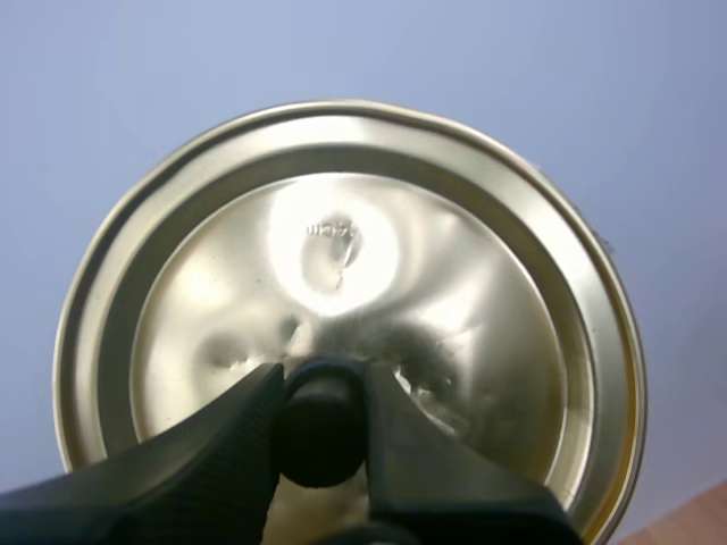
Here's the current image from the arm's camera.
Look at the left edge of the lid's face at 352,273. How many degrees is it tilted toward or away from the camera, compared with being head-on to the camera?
away by 6°
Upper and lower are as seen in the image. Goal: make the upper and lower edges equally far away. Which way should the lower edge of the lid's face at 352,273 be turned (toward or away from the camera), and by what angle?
turn it toward the camera by 1°
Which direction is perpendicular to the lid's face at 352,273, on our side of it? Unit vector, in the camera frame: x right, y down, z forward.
(-0.08, 0.02, -1.00)
